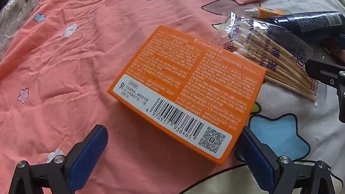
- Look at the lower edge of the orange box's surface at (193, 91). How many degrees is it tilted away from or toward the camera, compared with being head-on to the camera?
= Toward by 22°.
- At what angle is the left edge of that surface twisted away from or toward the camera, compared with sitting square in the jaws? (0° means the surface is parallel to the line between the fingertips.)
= Away by 11°.
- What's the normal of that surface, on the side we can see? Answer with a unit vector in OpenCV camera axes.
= x=-0.17, y=-0.34, z=-0.93
